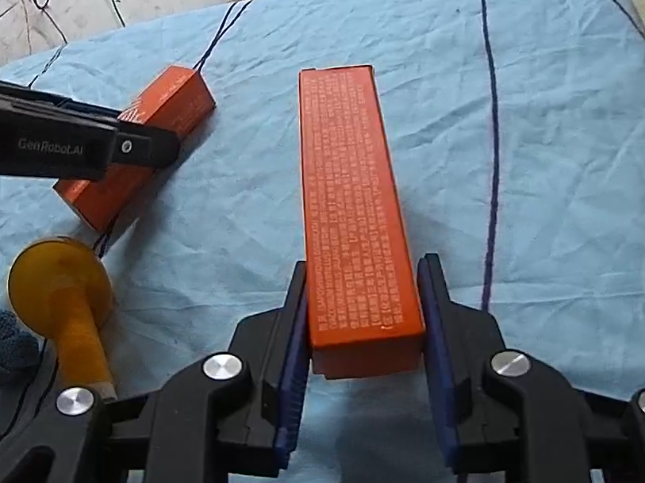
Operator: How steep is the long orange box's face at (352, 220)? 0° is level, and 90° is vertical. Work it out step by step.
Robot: Normal (right, down, forward): (-0.10, -0.53, -0.84)
Up: (-0.31, -0.55, -0.78)
Result: 12°
